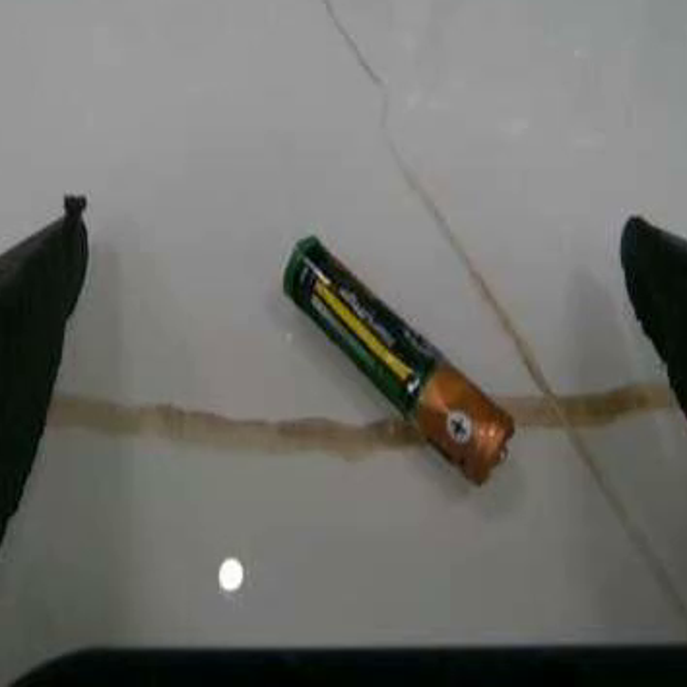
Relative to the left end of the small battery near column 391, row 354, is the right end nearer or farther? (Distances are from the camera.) Nearer.
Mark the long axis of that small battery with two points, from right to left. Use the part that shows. column 502, row 461 and column 290, row 256
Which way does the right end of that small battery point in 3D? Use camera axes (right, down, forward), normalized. (0.78, 0.58, -0.24)
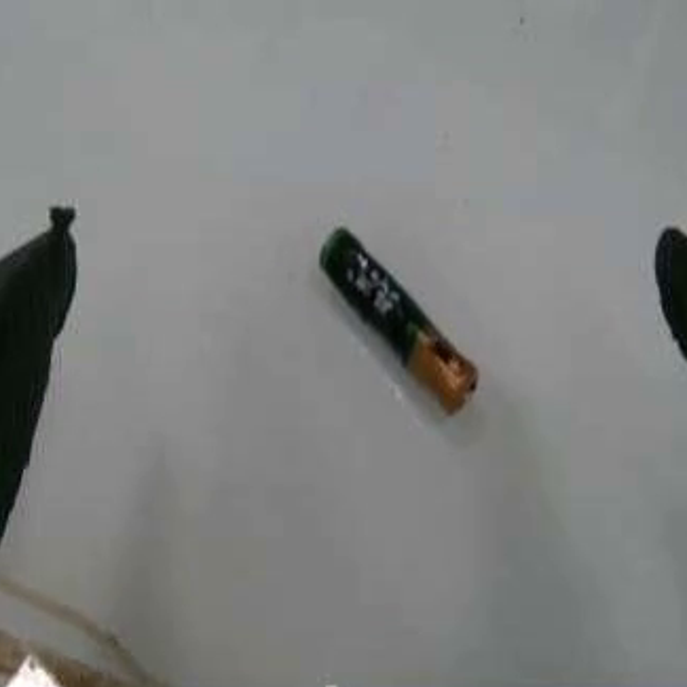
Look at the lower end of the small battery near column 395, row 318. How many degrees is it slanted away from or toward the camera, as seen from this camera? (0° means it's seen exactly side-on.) 19 degrees toward the camera.
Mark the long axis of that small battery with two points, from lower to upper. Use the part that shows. column 467, row 398 and column 326, row 241
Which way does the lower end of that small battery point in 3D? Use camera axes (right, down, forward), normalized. (0.70, 0.62, -0.35)
